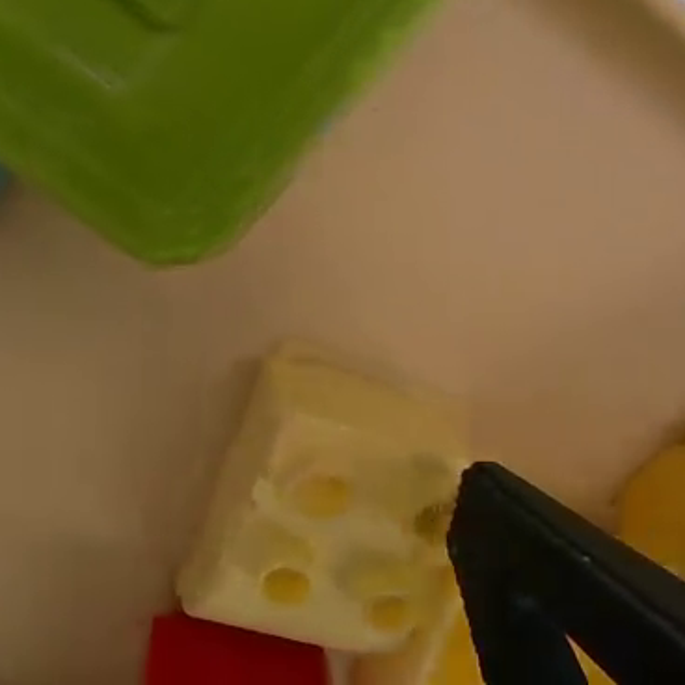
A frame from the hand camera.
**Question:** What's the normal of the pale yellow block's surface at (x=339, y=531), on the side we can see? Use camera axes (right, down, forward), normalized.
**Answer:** x=0.17, y=0.43, z=-0.88

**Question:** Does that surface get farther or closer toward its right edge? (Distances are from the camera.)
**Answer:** farther

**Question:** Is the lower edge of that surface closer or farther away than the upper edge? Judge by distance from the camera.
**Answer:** farther away

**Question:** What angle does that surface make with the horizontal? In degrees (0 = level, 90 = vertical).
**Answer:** 2 degrees

